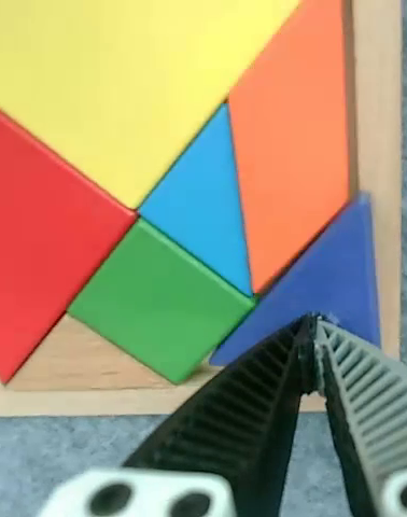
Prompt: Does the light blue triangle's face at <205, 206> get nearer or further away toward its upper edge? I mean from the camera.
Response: Nearer.

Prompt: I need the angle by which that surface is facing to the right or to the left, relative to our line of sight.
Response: 14° left.

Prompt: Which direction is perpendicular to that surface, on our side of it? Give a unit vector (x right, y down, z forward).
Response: (-0.22, 0.42, -0.88)

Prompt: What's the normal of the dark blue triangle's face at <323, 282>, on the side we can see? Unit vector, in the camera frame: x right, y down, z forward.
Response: (-0.28, 0.43, -0.86)

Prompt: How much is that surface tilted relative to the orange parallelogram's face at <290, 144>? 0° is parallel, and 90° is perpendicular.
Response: 3°.

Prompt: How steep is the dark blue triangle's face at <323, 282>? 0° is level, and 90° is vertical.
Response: 4°.

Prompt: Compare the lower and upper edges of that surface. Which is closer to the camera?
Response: Upper.

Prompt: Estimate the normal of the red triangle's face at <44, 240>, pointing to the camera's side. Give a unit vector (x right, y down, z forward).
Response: (-0.27, 0.41, -0.87)

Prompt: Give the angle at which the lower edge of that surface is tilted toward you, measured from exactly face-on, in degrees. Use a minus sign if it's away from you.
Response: -26

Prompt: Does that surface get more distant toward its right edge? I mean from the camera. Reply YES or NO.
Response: NO

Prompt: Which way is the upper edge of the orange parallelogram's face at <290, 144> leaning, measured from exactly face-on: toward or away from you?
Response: Toward.

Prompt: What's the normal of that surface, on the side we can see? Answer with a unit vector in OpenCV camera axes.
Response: (-0.23, 0.41, -0.88)

